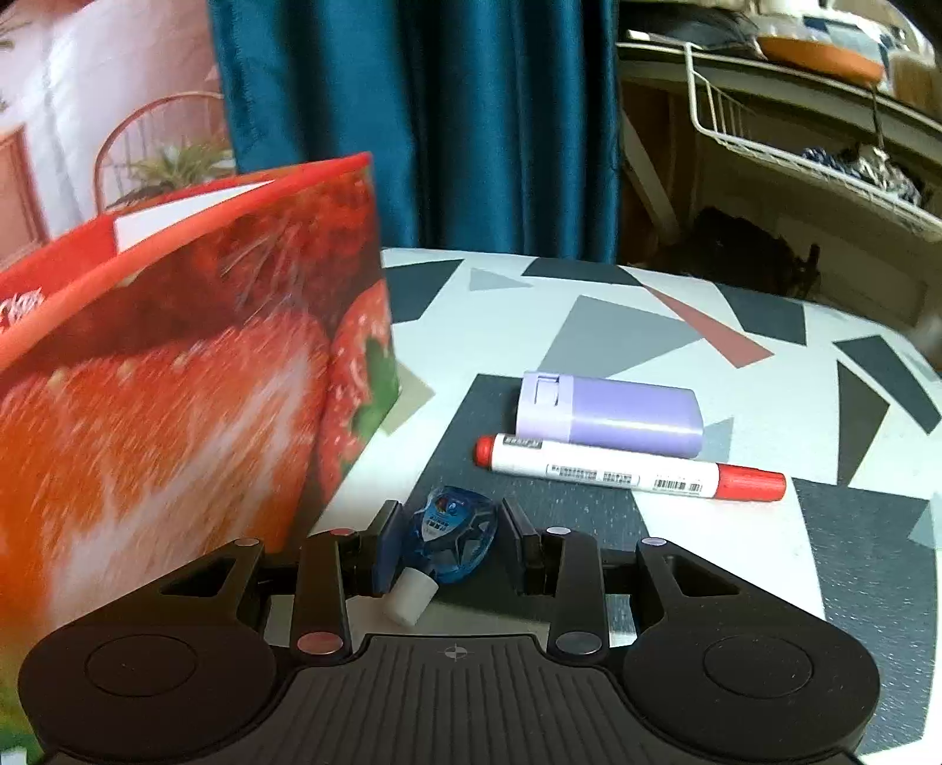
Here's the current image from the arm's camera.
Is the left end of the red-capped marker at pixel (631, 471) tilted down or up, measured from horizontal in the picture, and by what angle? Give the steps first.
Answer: Ends: left (474, 449); right (786, 489)
Result: Up by 7°.
